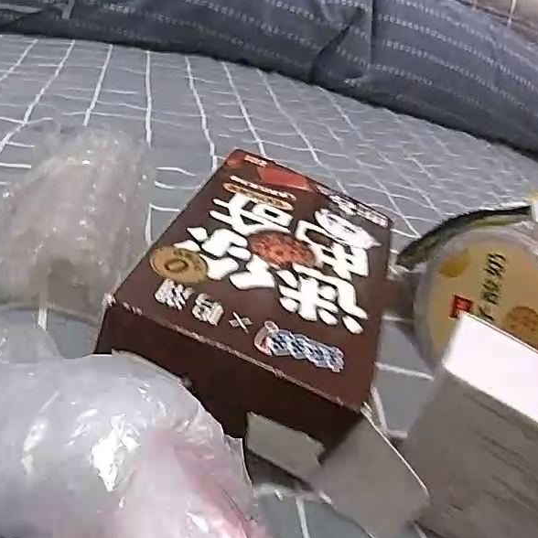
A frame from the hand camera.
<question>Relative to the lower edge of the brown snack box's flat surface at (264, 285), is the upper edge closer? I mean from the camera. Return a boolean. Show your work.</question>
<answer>Normal (right, down, forward): x=0.32, y=-0.77, z=-0.55
Result: false</answer>
